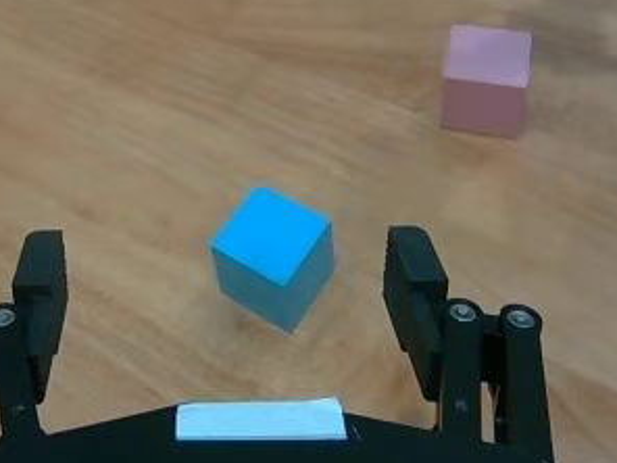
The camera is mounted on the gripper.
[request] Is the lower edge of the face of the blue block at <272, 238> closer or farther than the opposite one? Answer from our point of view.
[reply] closer
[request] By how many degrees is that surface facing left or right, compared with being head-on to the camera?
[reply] 6 degrees left
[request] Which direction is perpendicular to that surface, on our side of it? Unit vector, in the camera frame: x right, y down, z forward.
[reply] [-0.06, -0.54, -0.84]
